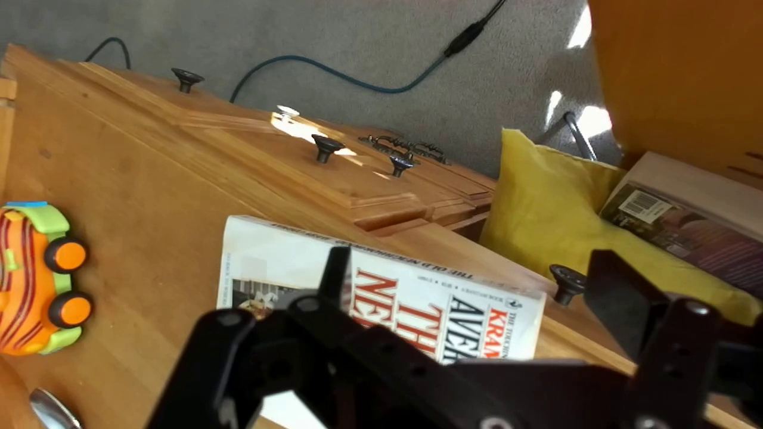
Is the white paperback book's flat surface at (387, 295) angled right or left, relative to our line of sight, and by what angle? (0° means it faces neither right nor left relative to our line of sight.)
Left by 28°.
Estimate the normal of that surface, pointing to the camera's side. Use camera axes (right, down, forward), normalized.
[-0.46, 0.05, -0.88]
